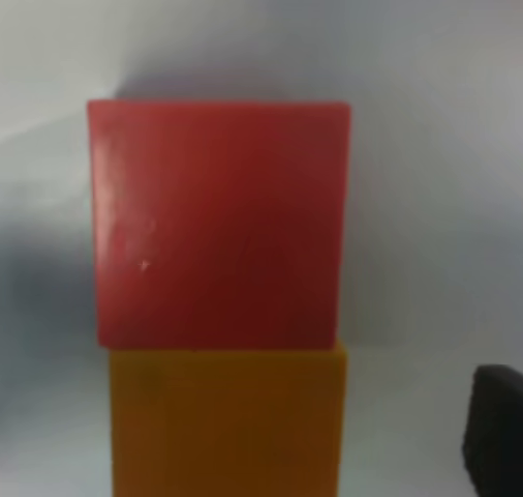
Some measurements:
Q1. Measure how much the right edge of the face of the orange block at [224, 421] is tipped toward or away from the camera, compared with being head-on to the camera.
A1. 4° away

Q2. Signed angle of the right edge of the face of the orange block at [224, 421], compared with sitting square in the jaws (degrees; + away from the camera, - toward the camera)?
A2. 0

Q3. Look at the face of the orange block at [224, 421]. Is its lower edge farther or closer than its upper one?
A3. farther

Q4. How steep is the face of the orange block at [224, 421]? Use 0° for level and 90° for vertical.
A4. 1°

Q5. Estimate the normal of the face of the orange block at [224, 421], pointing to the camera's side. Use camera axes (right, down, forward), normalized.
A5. [0.12, 0.22, -0.97]

